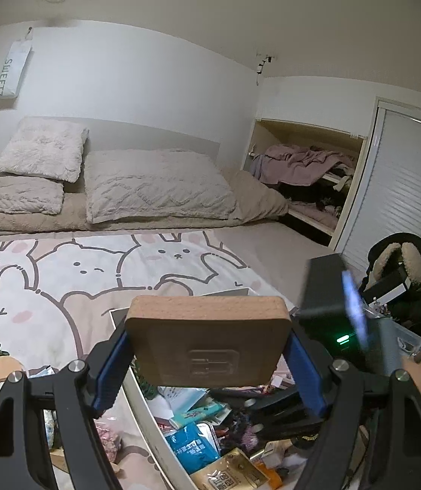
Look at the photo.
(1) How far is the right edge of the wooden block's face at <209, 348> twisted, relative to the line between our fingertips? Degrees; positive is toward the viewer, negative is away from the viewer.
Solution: 0
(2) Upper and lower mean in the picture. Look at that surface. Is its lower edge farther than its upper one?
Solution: Yes.
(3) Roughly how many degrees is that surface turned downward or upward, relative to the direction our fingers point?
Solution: 11 degrees down.
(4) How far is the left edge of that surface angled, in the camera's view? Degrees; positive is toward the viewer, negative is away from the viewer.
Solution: 1
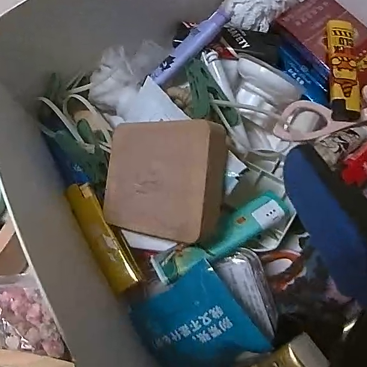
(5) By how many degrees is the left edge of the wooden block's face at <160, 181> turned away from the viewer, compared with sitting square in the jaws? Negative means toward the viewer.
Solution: 46
